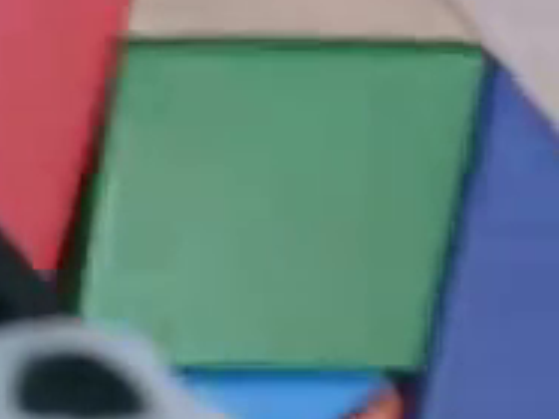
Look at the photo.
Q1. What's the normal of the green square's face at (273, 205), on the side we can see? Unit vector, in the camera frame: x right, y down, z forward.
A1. (0.41, 0.48, -0.78)

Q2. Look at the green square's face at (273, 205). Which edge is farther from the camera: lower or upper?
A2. the lower edge

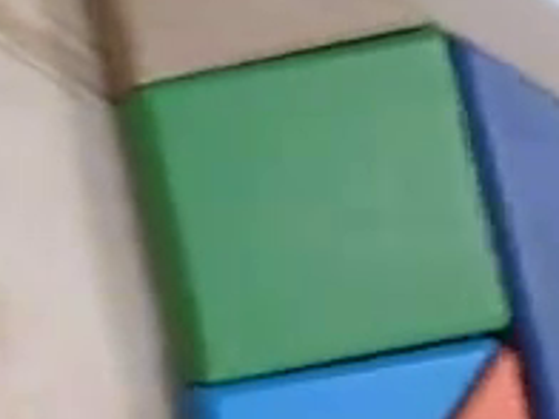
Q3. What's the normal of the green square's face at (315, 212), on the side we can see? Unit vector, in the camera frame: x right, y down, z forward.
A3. (0.38, -0.13, -0.92)

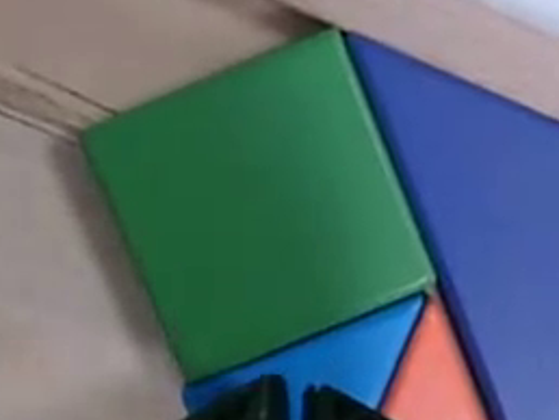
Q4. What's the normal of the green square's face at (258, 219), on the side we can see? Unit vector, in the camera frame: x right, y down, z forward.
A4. (-0.05, 0.06, -1.00)

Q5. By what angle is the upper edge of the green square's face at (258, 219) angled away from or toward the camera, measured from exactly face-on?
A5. 4° toward the camera

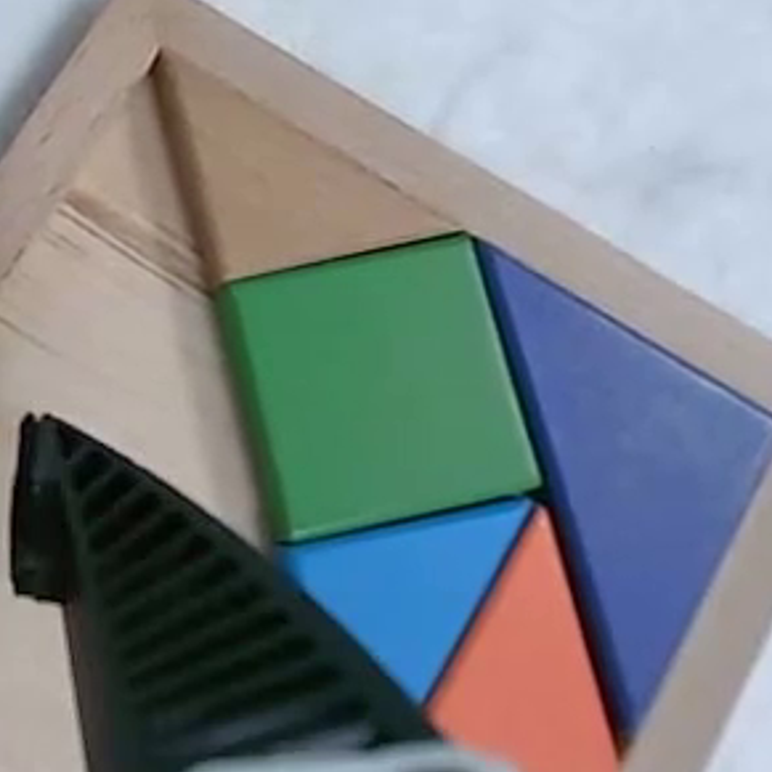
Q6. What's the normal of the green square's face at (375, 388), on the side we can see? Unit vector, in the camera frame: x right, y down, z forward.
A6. (0.29, -0.11, -0.95)

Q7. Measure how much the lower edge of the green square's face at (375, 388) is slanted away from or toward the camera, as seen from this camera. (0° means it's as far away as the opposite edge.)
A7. 6° toward the camera

